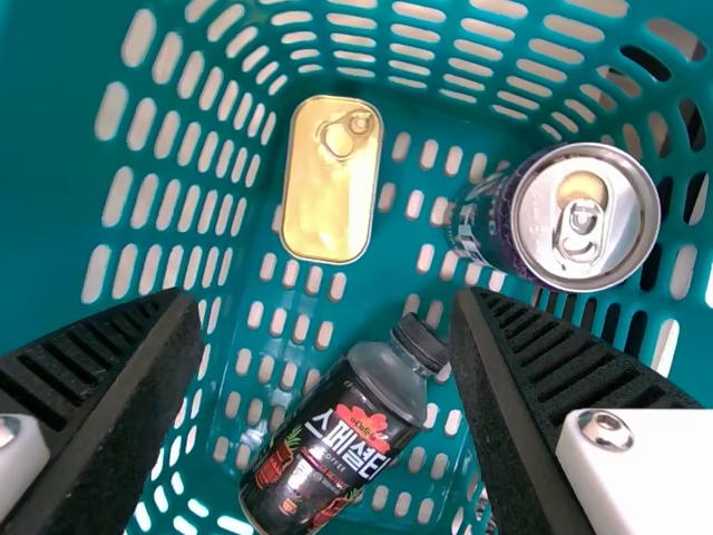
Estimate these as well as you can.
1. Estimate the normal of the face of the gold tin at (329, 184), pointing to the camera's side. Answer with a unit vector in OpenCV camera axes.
x=-0.03, y=0.07, z=-1.00
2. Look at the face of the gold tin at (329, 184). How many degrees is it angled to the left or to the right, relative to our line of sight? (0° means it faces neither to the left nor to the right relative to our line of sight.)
6° to the left
